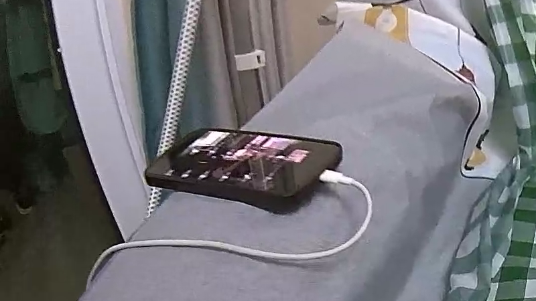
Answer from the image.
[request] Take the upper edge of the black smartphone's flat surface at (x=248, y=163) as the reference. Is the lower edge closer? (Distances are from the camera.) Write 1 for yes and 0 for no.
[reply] 1
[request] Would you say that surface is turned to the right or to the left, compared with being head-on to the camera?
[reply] left
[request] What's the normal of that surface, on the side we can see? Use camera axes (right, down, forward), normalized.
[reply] x=-0.19, y=-0.86, z=-0.47
